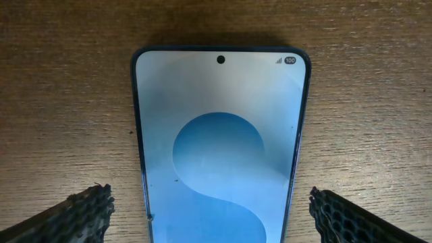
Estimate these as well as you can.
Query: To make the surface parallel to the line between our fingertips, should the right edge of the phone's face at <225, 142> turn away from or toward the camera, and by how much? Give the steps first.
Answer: Normal (right, down, forward): x=0.01, y=0.33, z=-0.94
Line between the fingertips: x=1.00, y=0.01, z=0.00
Result: turn it 1 degree toward the camera
